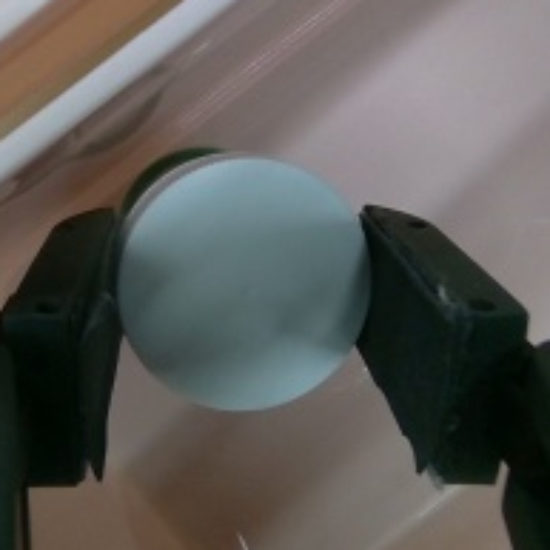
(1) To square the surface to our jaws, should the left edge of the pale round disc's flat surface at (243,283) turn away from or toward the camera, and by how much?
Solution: Turn it 6 degrees away from the camera
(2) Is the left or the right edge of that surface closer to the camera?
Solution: The left edge
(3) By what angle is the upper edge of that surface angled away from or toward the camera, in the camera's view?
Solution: 13 degrees toward the camera
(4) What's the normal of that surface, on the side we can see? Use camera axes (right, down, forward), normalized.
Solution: (0.25, 0.21, -0.94)
